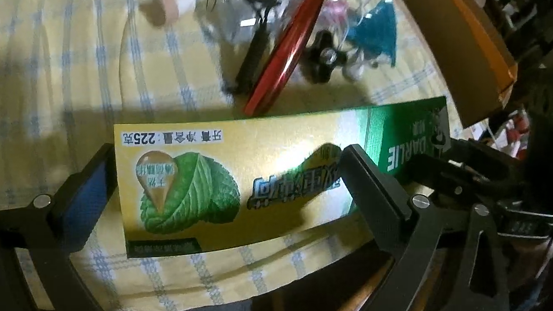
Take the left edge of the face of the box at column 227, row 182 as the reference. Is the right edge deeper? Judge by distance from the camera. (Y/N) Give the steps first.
Normal (right, down, forward): [0.45, 0.20, -0.87]
Result: Y
